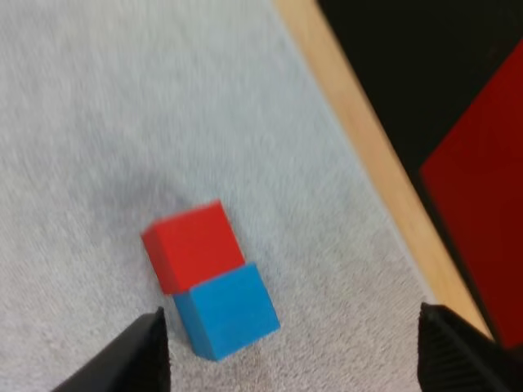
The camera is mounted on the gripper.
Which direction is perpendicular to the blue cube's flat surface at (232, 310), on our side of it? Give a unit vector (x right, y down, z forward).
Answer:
(0.39, -0.24, -0.89)
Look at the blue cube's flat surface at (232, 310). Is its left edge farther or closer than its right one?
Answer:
closer
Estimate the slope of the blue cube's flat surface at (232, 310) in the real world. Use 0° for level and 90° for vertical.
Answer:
1 degree
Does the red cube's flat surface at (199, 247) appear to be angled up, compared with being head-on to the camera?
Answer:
yes
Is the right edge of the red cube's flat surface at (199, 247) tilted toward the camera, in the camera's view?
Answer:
no
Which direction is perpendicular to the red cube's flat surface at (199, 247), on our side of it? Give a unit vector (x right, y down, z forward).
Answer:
(0.37, -0.24, -0.90)
